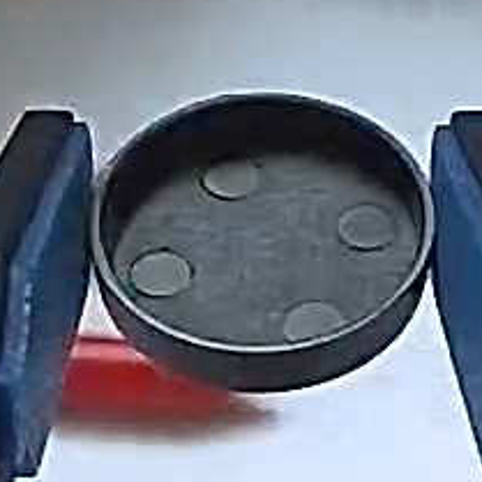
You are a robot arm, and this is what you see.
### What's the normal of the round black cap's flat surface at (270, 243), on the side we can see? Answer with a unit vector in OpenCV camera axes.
[-0.04, -0.52, -0.85]

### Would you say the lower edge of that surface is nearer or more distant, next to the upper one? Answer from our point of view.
Nearer.

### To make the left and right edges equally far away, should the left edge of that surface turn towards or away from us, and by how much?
Turn it 2° towards us.

